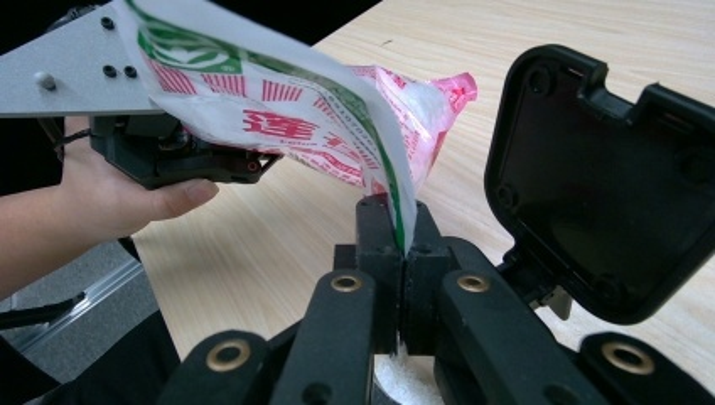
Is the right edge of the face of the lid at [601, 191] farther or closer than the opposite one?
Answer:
closer
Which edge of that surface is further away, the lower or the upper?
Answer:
lower
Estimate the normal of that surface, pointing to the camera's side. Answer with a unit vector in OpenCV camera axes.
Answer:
(-0.92, 0.33, -0.21)
